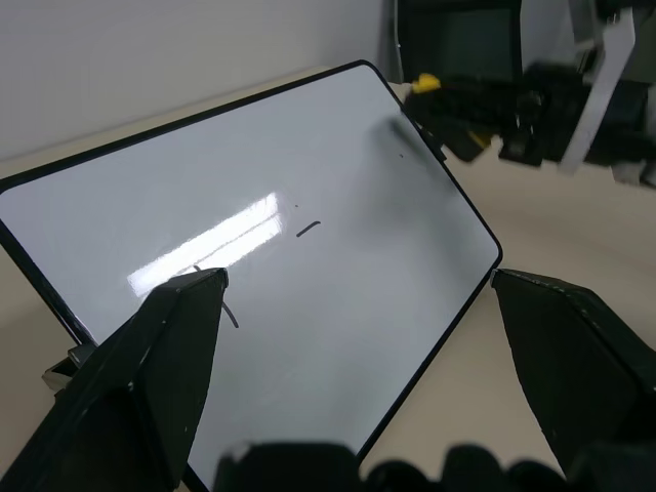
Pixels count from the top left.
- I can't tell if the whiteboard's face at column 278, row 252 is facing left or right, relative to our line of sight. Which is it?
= right
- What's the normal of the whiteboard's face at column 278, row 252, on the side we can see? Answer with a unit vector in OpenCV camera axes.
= [0.51, -0.34, -0.79]
